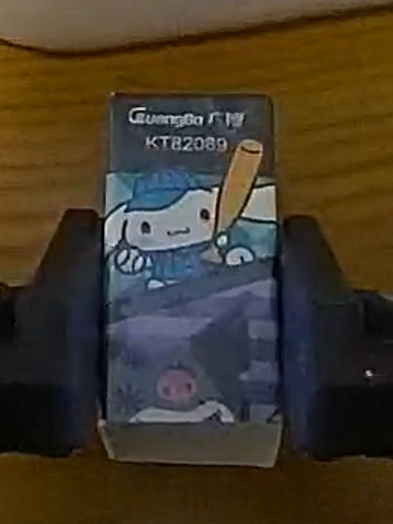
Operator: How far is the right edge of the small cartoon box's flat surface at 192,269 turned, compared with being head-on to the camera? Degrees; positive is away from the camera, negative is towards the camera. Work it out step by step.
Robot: Normal (right, down, forward): x=-0.07, y=-0.45, z=-0.89
Result: -4
